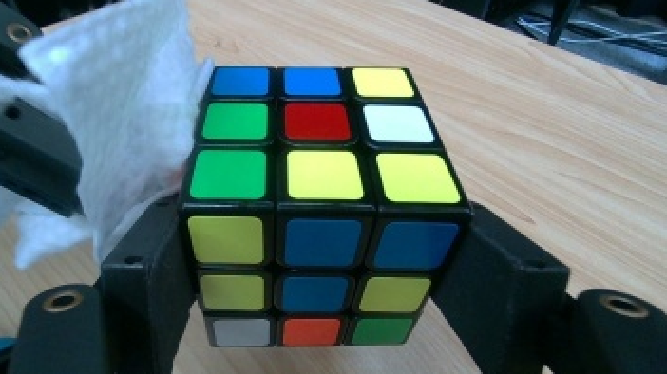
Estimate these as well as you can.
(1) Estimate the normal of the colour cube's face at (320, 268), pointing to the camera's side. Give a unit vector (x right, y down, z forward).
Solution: x=0.13, y=0.64, z=-0.76
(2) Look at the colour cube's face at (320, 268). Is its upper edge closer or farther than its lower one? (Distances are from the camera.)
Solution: Closer
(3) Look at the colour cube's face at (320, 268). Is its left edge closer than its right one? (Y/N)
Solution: Y
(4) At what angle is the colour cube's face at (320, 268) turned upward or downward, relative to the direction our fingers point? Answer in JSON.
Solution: {"direction": "down", "degrees": 24}
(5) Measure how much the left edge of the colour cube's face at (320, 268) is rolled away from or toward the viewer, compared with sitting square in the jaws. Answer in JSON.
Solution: {"direction": "toward", "degrees": 1}
